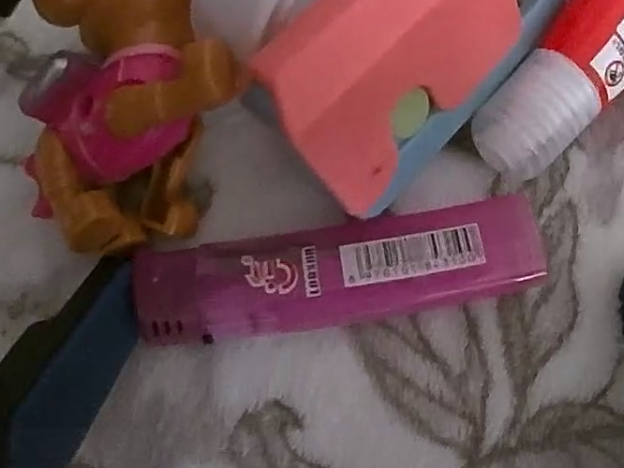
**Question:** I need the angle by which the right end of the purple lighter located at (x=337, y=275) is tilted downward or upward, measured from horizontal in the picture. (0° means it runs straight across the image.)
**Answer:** up by 11 deg

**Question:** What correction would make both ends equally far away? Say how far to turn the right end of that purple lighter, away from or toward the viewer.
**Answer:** turn it away from the viewer by 2 deg

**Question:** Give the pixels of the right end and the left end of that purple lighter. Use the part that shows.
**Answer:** (x=540, y=229) and (x=132, y=305)

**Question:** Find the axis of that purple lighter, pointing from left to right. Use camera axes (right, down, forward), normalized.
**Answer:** (0.98, -0.18, -0.06)

